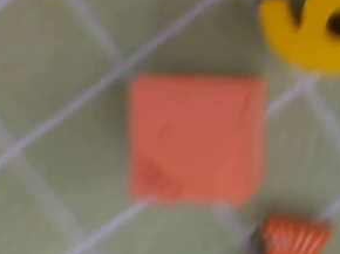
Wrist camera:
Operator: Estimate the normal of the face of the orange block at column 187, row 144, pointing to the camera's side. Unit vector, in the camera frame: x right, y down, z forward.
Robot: (-0.24, -0.07, -0.97)
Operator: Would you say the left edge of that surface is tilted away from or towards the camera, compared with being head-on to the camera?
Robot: Away
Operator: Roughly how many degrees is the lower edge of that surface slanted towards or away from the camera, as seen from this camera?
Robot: 3 deg towards
